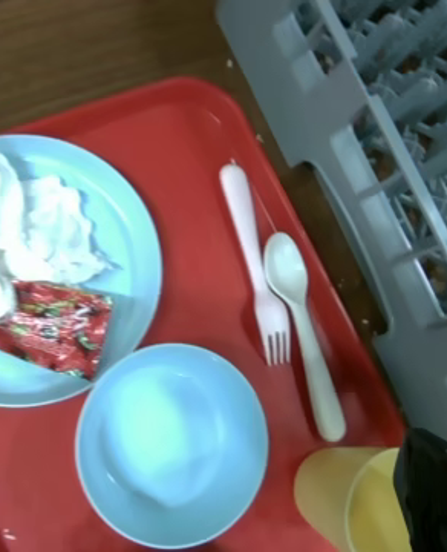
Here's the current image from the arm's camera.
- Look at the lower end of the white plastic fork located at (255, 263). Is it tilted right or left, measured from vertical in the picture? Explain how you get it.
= Ends: lower (282, 363); upper (229, 164)
Result: Right.
